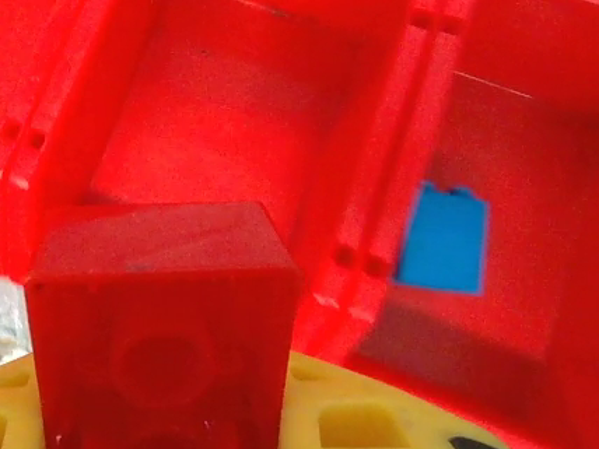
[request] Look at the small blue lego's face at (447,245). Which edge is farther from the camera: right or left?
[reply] right
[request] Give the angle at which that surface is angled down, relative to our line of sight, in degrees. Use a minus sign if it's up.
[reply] -2
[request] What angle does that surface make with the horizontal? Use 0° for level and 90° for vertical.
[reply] 3°
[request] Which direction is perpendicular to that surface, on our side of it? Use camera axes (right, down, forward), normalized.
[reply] (0.23, -0.07, -0.97)
